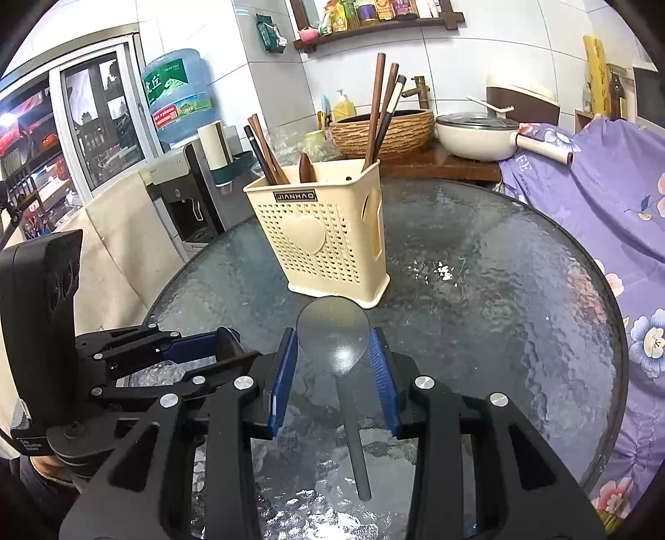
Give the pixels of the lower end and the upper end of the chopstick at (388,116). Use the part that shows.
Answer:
(373,158) and (403,75)
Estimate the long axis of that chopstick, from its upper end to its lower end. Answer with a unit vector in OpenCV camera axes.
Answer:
(-0.30, 0.84, 0.46)
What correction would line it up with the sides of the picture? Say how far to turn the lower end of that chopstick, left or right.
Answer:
Turn it right by 20 degrees
